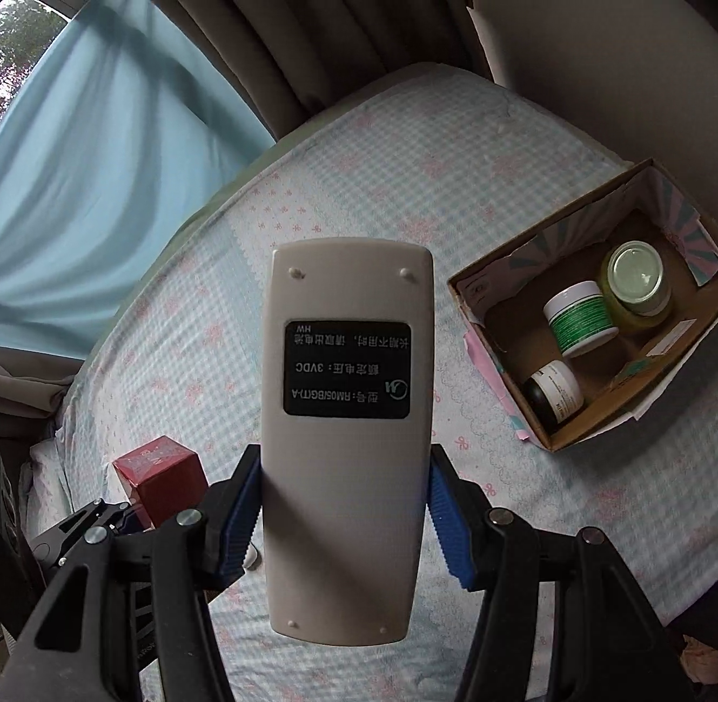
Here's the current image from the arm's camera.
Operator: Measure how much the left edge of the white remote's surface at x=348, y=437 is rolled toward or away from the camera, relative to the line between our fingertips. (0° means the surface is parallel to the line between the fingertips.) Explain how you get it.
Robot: Normal (right, down, forward): [0.00, -0.06, -1.00]
Line between the fingertips: [1.00, 0.00, 0.05]
Result: away from the camera by 3 degrees
